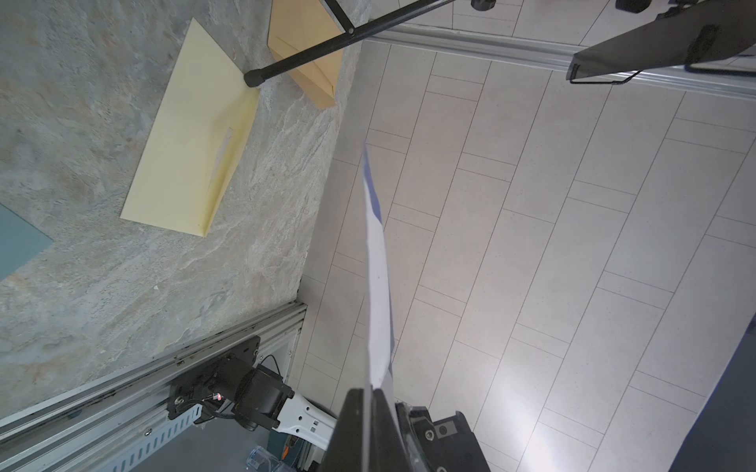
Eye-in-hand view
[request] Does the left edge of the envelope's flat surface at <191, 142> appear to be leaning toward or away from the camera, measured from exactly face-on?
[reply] toward the camera
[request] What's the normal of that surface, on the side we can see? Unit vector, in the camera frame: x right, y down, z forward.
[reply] [0.92, 0.32, -0.24]
